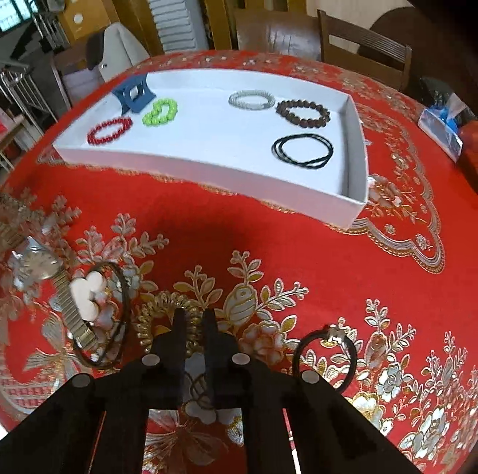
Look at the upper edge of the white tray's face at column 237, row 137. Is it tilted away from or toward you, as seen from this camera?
Away from me
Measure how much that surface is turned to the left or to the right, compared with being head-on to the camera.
To the left by 3 degrees
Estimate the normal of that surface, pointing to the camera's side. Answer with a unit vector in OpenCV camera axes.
x=0.00, y=-0.49, z=-0.87
